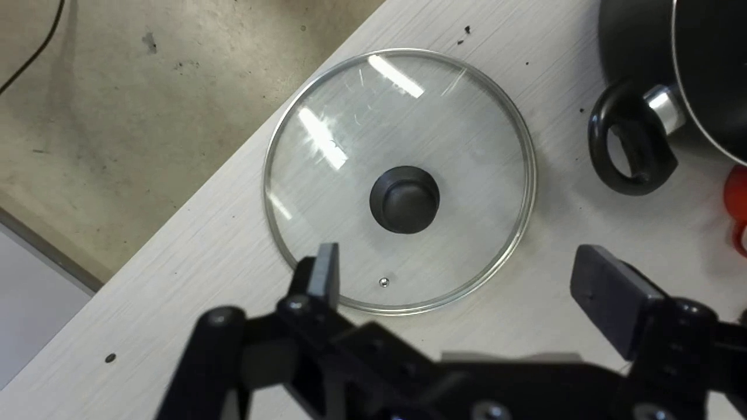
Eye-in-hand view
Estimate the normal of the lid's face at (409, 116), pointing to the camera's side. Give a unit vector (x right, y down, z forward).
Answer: (0.05, 0.29, -0.95)
